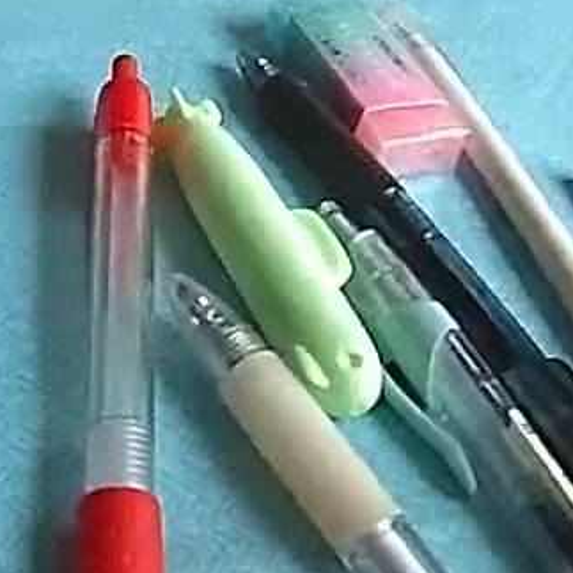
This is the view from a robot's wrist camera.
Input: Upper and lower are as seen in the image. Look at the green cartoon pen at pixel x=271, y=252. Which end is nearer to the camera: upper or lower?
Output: Lower
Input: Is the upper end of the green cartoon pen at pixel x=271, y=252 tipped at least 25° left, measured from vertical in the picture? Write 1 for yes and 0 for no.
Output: 1
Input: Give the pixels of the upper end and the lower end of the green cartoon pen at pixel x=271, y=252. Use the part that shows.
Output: x=167, y=97 and x=372, y=411
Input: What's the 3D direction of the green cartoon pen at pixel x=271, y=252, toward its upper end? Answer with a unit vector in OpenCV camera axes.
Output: [-0.46, -0.71, 0.53]
